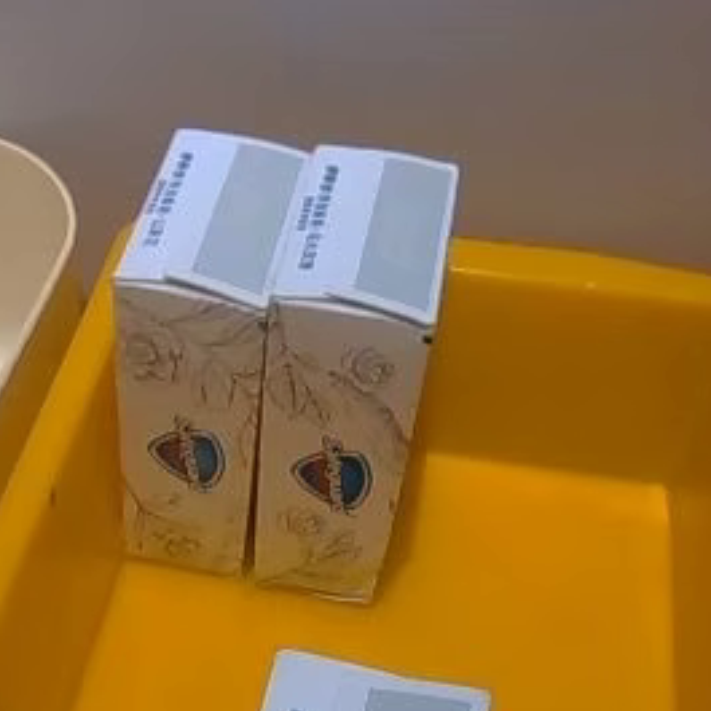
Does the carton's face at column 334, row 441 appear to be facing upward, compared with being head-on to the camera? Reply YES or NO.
NO

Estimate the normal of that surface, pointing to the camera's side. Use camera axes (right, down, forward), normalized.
(-0.17, 0.62, -0.77)

